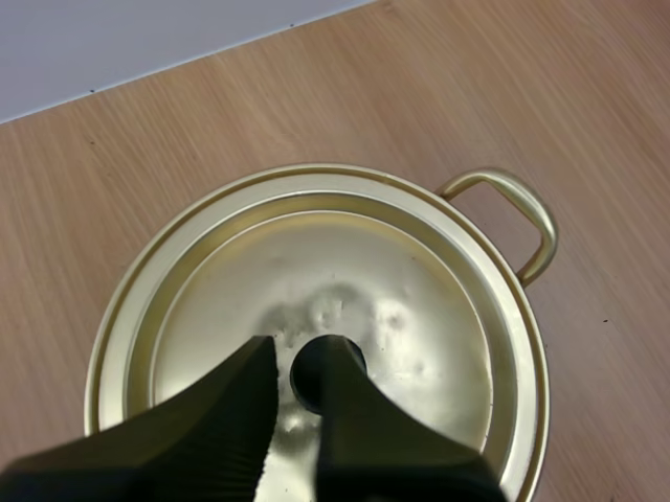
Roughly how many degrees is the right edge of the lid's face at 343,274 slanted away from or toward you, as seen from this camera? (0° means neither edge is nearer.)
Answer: 7 deg away
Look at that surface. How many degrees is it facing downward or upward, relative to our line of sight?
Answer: 15 deg up
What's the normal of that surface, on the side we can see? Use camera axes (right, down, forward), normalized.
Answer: (0.09, -0.31, -0.95)
